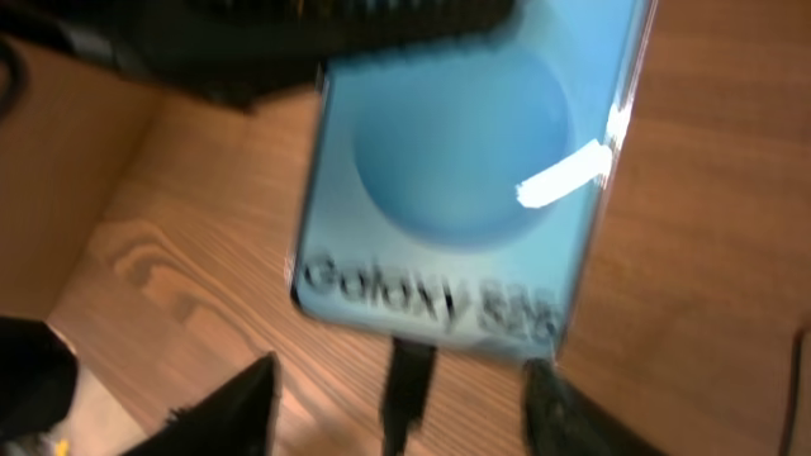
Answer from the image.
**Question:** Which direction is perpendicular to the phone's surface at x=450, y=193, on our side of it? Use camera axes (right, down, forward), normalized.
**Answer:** x=-0.09, y=0.01, z=-1.00

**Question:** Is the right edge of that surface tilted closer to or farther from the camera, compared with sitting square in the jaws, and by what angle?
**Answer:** 5° closer

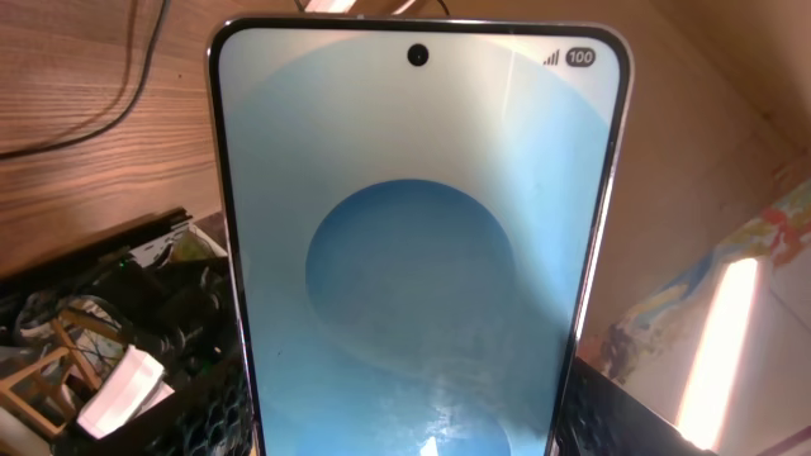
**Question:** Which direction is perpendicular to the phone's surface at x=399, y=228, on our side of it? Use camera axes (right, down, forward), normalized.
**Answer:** x=-0.03, y=0.34, z=-0.94

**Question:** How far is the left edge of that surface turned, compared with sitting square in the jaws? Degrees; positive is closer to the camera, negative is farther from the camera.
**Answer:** -2

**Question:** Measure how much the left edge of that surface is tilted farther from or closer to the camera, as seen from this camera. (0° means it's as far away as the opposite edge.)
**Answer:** 3° farther

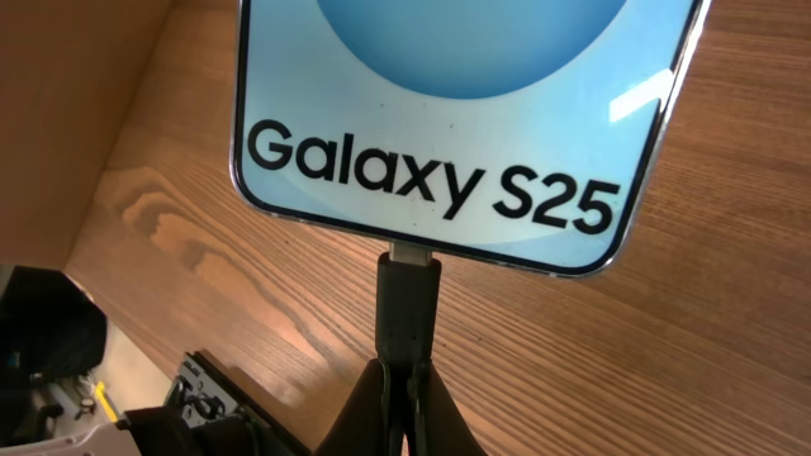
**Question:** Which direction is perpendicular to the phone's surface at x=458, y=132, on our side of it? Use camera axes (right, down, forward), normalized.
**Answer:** x=-0.16, y=0.22, z=-0.96

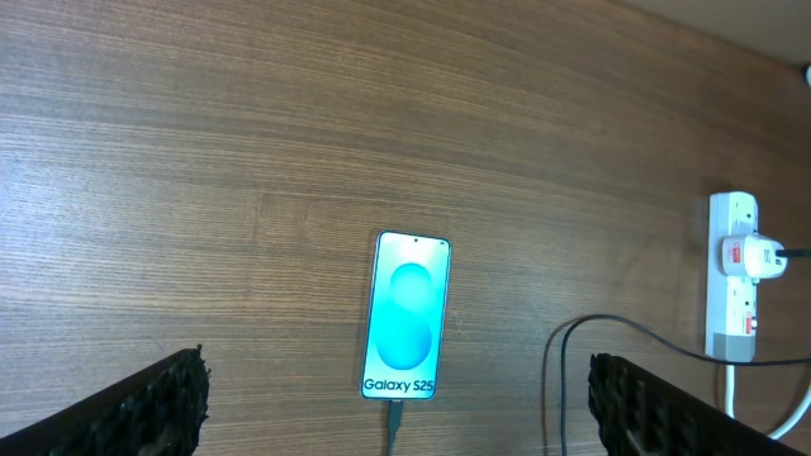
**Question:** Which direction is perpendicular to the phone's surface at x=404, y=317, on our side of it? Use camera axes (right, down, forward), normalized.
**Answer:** x=0.29, y=-0.07, z=-0.95

